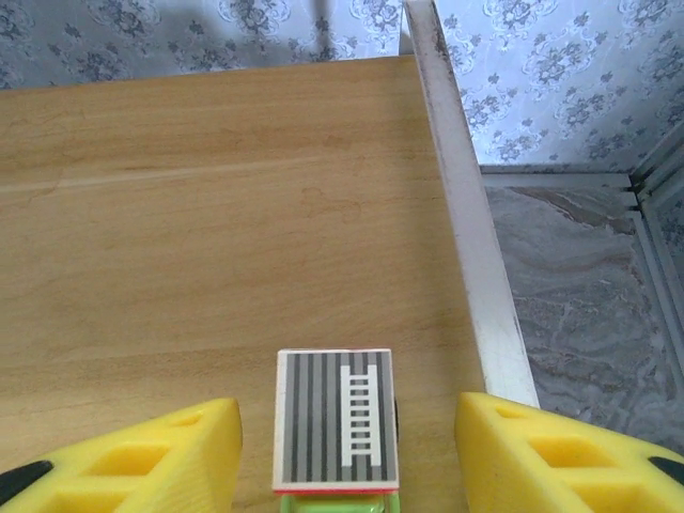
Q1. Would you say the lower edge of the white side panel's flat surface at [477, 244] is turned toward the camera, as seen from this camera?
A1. yes

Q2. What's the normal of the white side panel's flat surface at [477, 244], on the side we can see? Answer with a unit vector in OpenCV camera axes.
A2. x=-0.05, y=-0.40, z=-0.91

